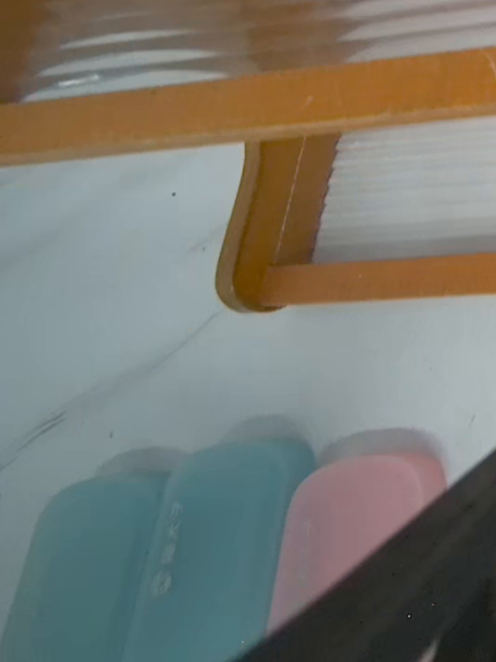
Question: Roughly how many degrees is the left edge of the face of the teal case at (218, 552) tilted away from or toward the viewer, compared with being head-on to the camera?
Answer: away by 52°

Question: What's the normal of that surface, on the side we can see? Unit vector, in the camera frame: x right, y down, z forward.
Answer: [-0.78, -0.10, -0.61]

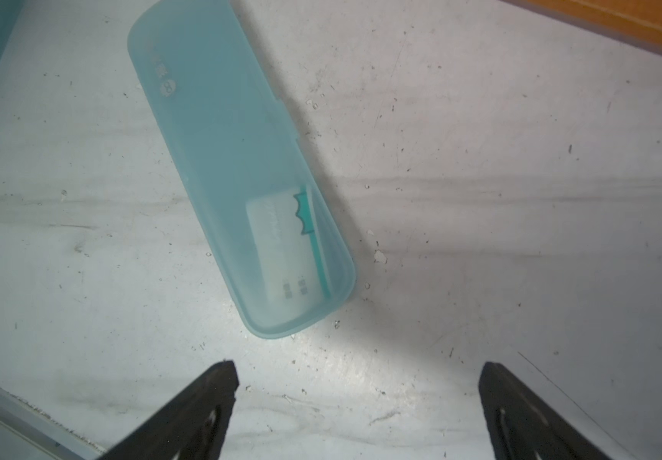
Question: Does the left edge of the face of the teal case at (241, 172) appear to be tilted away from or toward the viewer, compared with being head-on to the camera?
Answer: away

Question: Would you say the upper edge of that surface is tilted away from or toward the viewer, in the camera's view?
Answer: away

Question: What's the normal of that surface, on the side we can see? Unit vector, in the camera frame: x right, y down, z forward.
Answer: [-0.14, -0.08, -0.99]

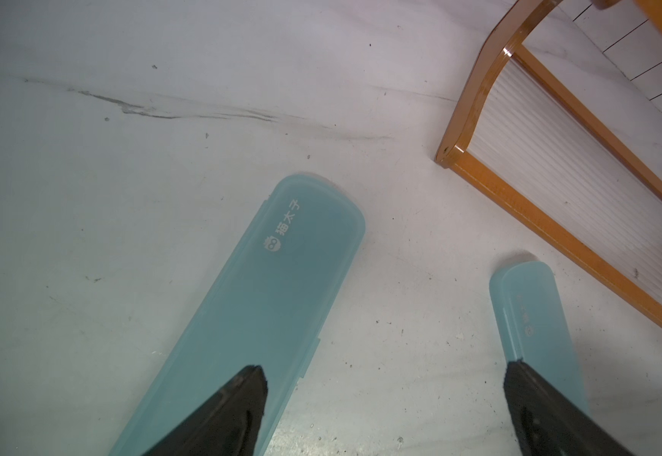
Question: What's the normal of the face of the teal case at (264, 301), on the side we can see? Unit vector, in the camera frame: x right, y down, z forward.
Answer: [0.18, -0.16, -0.97]

